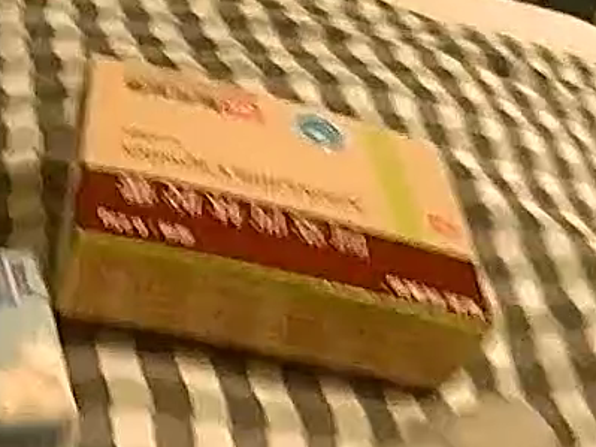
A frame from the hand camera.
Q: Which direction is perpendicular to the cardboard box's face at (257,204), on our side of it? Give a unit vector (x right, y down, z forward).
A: x=0.38, y=-0.69, z=-0.61
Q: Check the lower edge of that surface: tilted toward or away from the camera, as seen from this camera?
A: toward
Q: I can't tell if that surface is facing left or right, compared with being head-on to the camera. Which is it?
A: right
